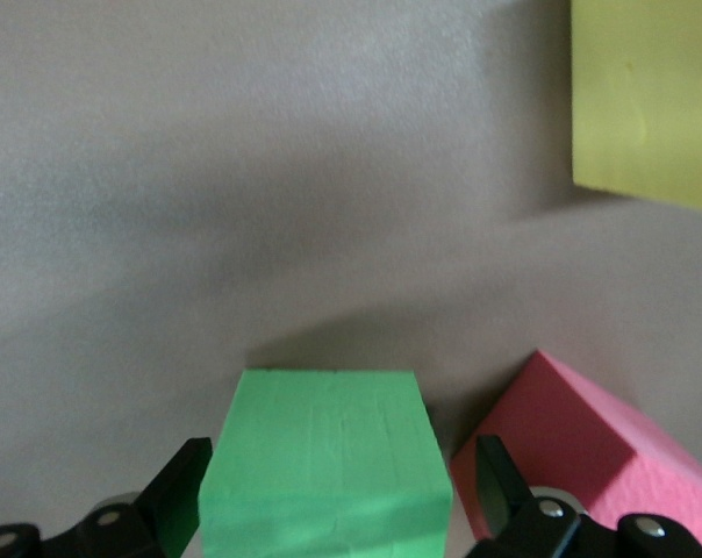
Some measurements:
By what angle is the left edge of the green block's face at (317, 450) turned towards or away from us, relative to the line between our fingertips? 4° towards
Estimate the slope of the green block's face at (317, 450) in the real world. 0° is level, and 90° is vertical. 90°
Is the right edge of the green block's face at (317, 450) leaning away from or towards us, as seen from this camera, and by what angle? 0°
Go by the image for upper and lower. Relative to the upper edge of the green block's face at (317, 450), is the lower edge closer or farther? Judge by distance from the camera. closer
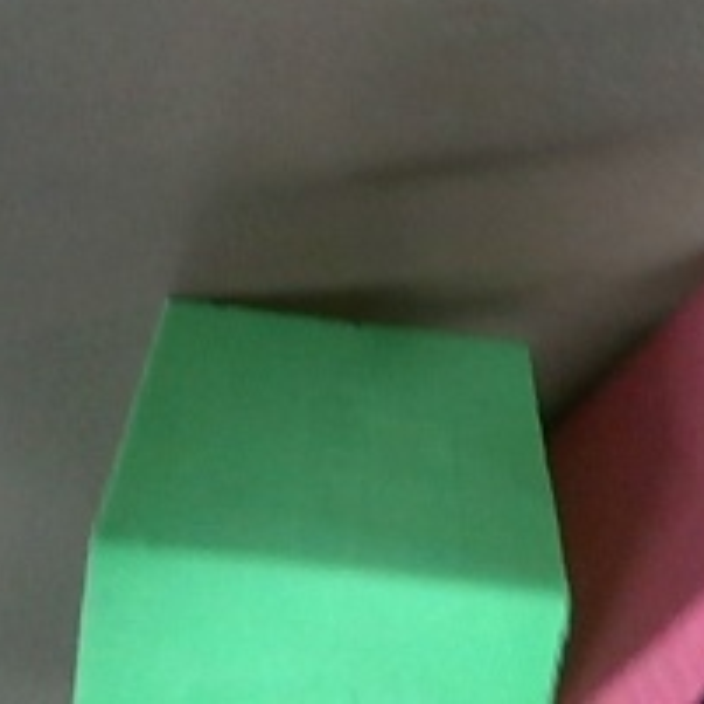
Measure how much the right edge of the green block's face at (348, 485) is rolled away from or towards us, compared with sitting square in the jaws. 10° away
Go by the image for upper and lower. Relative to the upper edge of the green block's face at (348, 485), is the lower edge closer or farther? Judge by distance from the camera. closer
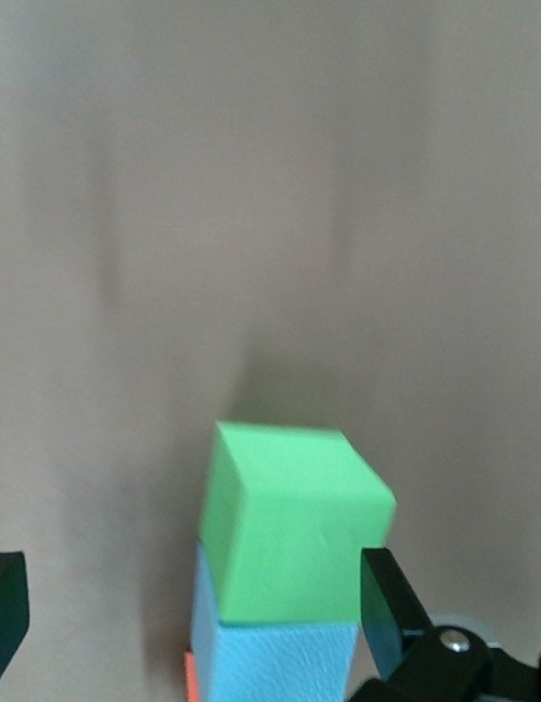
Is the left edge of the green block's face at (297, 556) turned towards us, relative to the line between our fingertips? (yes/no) yes
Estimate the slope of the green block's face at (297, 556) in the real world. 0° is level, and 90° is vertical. 1°
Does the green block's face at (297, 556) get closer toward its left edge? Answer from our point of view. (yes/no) yes
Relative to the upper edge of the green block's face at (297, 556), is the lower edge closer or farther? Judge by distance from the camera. farther
